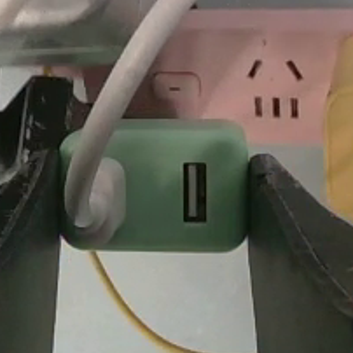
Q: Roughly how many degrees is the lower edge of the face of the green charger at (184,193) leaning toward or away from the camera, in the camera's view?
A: 3° away
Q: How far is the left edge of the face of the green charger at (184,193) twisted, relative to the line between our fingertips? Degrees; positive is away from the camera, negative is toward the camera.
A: 0
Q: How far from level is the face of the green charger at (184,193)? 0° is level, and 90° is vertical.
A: 19°
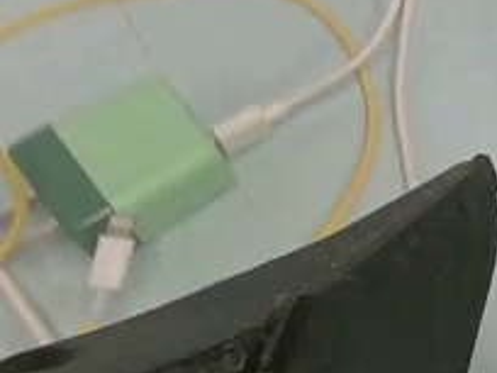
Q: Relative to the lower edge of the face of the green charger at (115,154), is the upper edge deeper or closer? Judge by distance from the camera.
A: deeper
